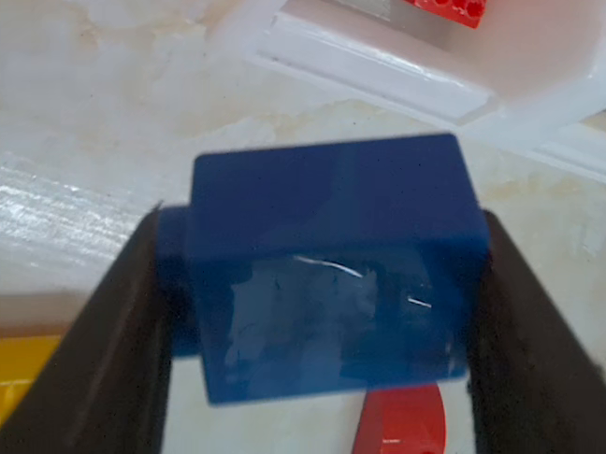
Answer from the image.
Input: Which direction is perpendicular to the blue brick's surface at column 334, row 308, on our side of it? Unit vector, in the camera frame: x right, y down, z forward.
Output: (0.07, 0.73, -0.68)
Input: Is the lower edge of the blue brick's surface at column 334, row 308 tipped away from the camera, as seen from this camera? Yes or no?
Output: yes
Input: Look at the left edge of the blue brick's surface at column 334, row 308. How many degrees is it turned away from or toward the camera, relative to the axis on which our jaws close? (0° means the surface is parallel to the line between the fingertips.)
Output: toward the camera by 5 degrees
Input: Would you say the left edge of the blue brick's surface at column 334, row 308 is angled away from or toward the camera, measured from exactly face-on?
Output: toward the camera
